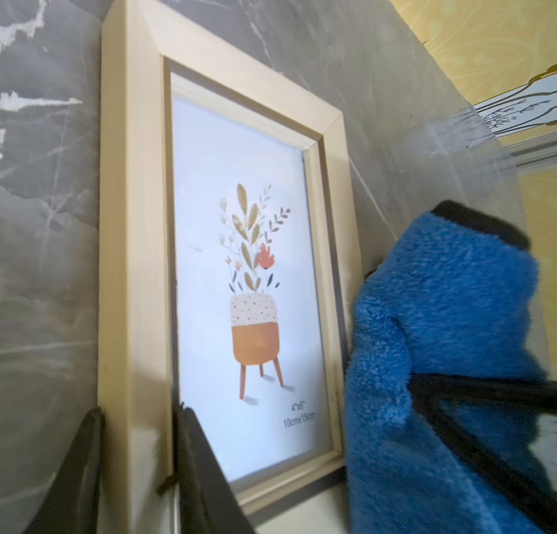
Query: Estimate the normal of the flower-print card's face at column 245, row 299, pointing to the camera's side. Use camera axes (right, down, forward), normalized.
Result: x=0.81, y=-0.13, z=-0.57
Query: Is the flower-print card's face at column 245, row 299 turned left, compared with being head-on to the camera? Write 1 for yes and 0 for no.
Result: 0
